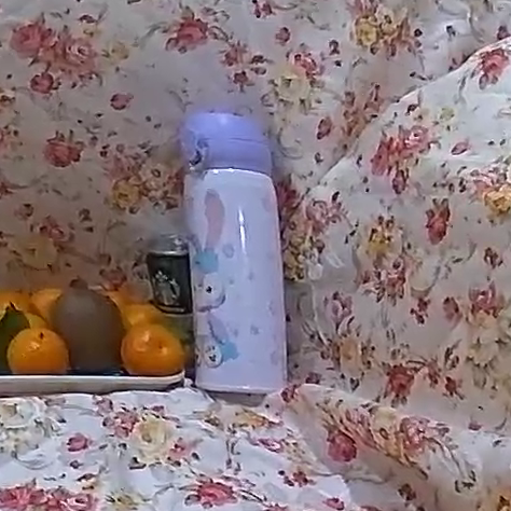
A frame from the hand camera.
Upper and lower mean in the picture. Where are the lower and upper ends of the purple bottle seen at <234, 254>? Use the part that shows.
<242, 398> and <217, 112>
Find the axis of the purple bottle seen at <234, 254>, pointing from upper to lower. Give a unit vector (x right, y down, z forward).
x=0.02, y=0.99, z=-0.10
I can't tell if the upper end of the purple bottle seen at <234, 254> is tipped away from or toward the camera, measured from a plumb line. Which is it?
Away.
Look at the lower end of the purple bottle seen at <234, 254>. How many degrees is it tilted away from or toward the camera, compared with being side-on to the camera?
Toward by 6°.
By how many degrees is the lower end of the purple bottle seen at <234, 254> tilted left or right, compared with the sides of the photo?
Right by 5°.
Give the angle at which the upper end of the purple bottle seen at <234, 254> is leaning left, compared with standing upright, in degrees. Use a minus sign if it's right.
6
